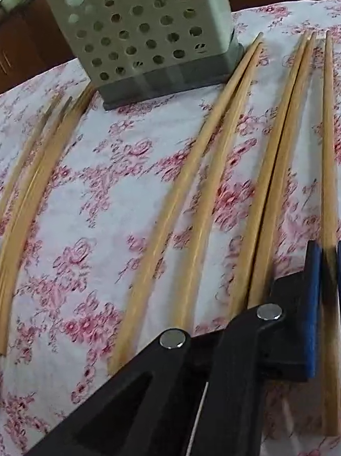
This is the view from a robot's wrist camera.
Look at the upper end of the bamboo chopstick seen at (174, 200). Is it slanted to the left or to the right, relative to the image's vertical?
to the right

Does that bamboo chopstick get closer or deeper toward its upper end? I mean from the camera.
deeper

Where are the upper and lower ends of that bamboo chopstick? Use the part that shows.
(262, 34) and (117, 376)

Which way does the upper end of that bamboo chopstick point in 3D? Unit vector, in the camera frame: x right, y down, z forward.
x=0.37, y=-0.87, z=0.32

